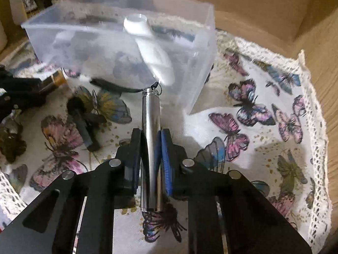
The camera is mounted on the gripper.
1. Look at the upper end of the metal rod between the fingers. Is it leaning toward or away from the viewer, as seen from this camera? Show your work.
Ends: upper x=150, y=87; lower x=152, y=211
Axis, lower to upper (right, down, forward): x=-0.07, y=-0.92, z=0.39
Result: away from the viewer
